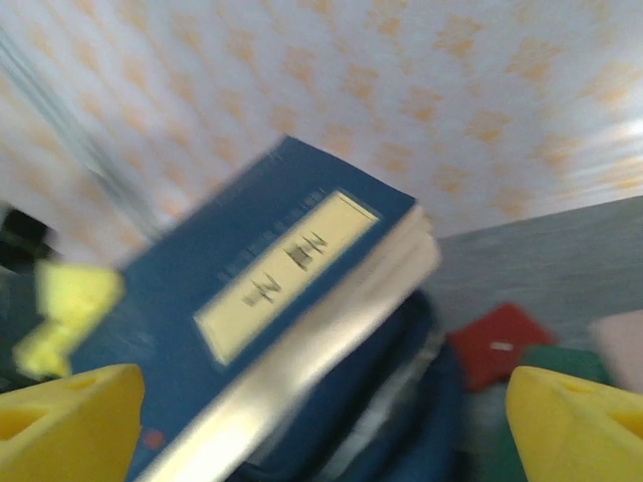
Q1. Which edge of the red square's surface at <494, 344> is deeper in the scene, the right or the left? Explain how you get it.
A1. Normal (right, down, forward): [-0.48, -0.75, -0.46]
Result: Left.

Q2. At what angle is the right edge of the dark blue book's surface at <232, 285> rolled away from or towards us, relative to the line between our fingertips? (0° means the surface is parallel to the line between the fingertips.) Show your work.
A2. Normal (right, down, forward): [-0.42, -0.55, -0.73]
Line between the fingertips: [1.00, 0.00, -0.01]
Result: Towards by 24°.

